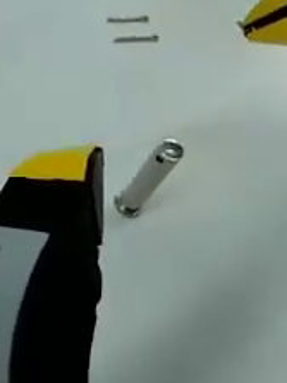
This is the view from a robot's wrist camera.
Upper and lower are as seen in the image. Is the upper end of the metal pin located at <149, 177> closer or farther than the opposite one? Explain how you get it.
Ends: upper <177, 141>; lower <120, 213>
Axis, lower to upper (right, down, forward): [0.39, -0.49, -0.78]
Result: closer

